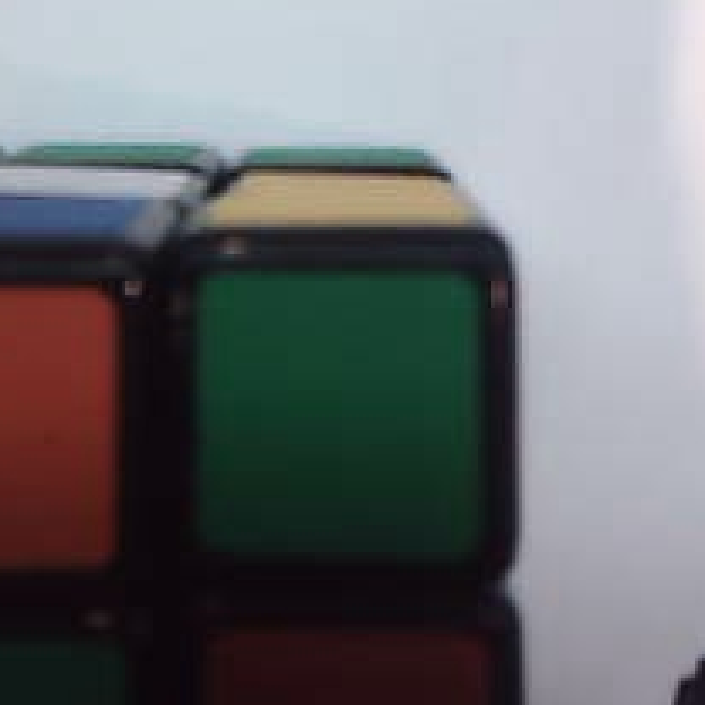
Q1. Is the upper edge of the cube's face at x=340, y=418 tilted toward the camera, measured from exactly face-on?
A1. Yes

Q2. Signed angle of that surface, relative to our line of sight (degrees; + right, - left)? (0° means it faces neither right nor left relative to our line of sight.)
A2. 0

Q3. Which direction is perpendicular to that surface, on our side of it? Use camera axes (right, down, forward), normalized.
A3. x=0.02, y=0.17, z=-0.99

